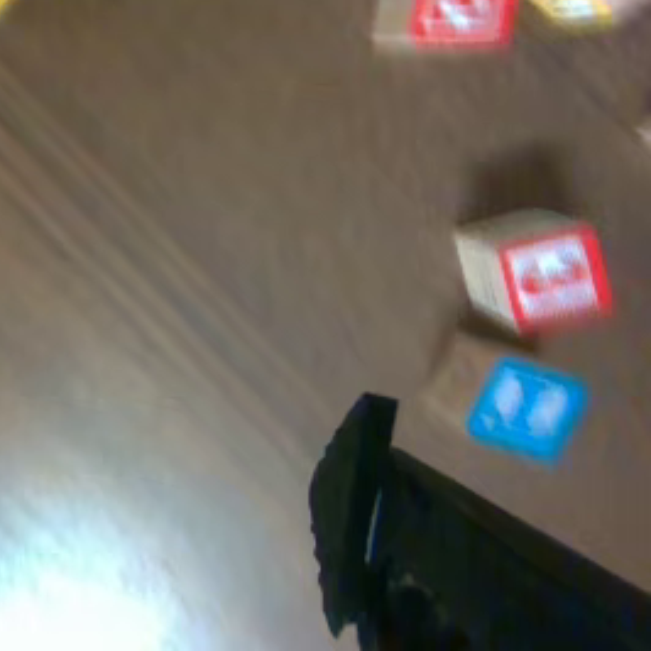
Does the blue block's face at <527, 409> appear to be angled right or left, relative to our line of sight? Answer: Right.
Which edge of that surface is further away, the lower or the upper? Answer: Lower.
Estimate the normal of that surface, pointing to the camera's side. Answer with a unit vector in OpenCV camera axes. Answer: (0.27, 0.29, -0.92)
